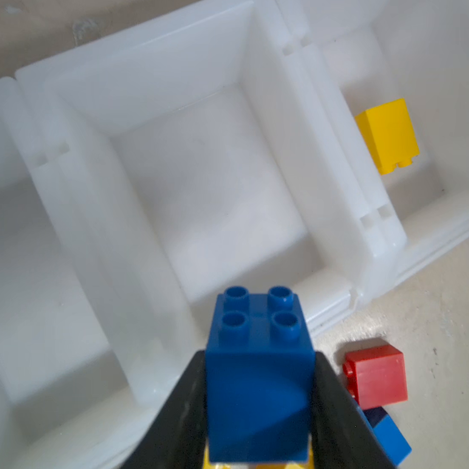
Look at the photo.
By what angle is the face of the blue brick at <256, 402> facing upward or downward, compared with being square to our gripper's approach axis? Up by 21°
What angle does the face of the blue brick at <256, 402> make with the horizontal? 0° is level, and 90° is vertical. 13°
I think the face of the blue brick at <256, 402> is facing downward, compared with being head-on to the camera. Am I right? Yep
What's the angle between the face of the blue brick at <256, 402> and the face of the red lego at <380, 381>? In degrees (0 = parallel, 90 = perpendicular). 11°
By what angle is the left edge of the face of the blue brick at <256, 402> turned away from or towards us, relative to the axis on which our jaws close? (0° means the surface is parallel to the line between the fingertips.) 0°
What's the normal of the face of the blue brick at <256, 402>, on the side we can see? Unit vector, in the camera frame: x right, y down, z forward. [-0.08, 0.18, -0.98]
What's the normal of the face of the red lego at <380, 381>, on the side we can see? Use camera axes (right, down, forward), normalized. [0.06, 0.04, -1.00]
